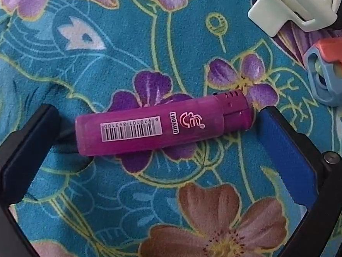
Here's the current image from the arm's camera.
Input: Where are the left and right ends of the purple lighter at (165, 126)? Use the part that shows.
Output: (76, 138) and (252, 104)
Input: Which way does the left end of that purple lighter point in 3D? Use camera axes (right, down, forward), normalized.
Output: [-0.97, 0.20, -0.13]
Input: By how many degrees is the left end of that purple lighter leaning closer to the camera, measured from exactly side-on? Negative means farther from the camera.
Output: 7
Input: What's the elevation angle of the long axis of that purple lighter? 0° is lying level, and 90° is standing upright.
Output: 0 degrees.
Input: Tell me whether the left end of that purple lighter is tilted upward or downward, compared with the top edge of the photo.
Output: Down.
